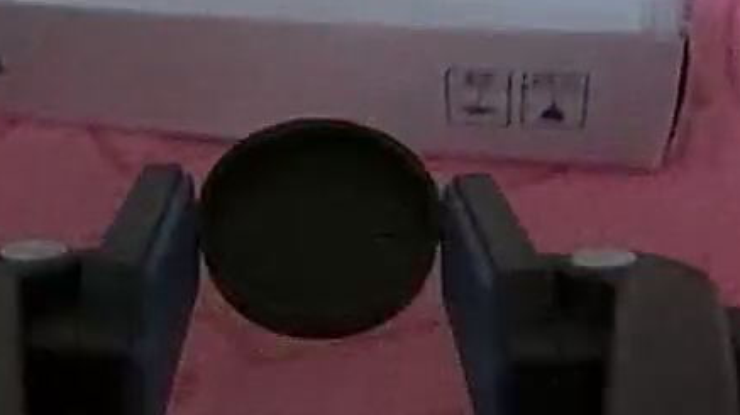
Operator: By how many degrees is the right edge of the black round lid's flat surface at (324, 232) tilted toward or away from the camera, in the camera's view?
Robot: toward by 2 degrees
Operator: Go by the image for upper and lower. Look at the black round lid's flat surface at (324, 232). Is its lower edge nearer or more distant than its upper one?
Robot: nearer
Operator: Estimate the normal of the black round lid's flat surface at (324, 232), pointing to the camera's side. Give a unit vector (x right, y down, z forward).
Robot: x=0.00, y=-0.25, z=-0.97
